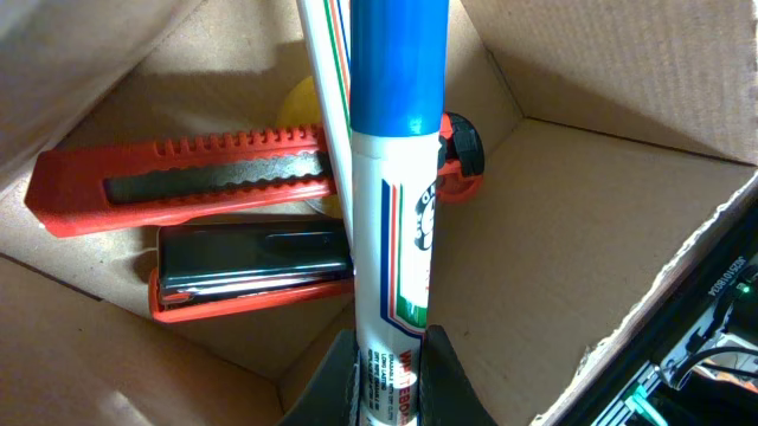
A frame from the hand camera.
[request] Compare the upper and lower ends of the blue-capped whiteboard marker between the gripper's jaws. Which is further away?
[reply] lower
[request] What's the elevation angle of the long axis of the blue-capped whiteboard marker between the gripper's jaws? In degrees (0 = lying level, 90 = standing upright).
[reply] 1°
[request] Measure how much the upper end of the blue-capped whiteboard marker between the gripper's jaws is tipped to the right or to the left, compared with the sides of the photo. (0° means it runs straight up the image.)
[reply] right by 1°
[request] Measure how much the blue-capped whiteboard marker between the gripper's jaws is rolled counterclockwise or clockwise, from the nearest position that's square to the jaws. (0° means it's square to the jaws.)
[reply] 0°
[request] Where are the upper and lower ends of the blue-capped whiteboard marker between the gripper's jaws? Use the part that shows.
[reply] <398, 0> and <388, 425>
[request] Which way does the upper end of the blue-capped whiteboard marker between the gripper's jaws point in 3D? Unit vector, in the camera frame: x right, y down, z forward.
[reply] [0.01, -0.93, -0.36]
